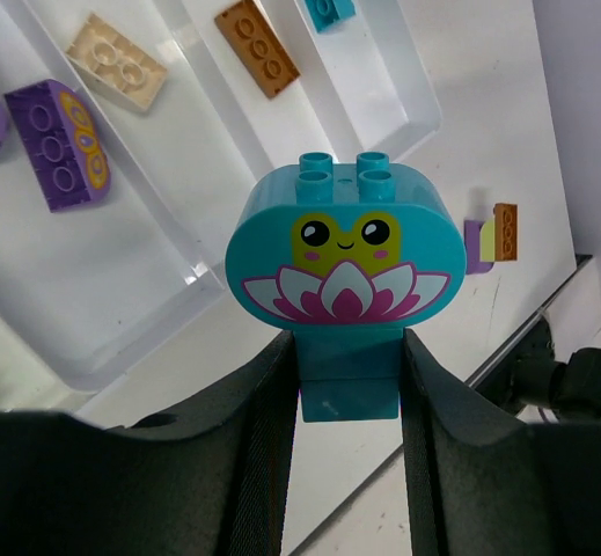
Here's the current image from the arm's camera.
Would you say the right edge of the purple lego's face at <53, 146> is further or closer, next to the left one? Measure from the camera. closer
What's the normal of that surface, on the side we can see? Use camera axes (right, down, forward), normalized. (-0.34, 0.30, -0.89)
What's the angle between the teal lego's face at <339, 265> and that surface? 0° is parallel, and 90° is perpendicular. 24 deg
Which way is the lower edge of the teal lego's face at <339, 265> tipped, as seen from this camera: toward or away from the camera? away
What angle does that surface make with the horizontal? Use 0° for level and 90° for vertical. 44 deg
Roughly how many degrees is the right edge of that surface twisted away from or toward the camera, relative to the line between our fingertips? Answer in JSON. {"direction": "away", "degrees": 8}
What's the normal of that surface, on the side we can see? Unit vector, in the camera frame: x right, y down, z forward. (0.00, 0.54, -0.84)
